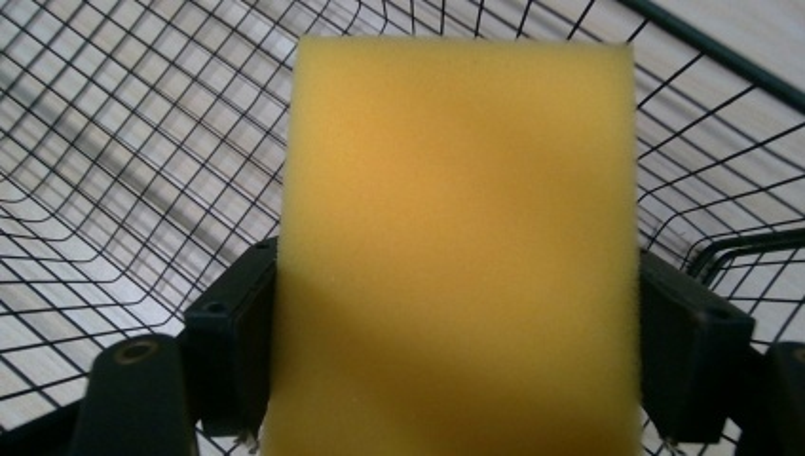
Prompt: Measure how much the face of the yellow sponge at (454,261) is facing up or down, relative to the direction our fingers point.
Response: up by 19°

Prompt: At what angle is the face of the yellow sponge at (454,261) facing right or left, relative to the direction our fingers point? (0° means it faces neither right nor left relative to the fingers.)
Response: left by 2°

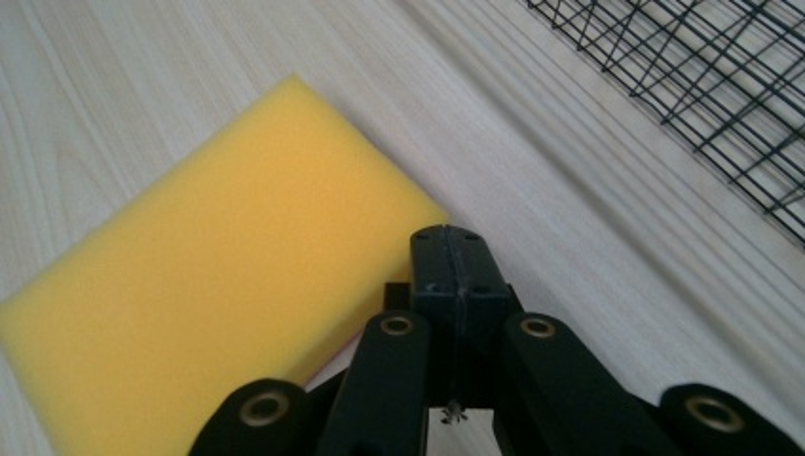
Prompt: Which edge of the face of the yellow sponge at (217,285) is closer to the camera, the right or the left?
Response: right

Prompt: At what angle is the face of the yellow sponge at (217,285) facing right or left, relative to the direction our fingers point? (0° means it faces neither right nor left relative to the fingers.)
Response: left by 8°

